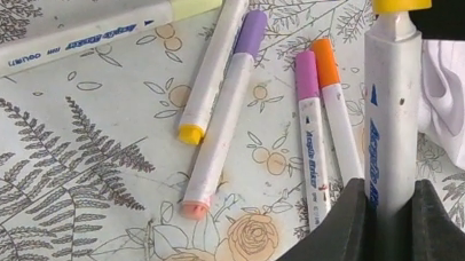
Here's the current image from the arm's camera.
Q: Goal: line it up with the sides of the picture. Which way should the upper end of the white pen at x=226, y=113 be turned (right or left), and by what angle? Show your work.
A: Ends: upper x=258, y=10; lower x=192, y=218
Result: turn it left by 18 degrees
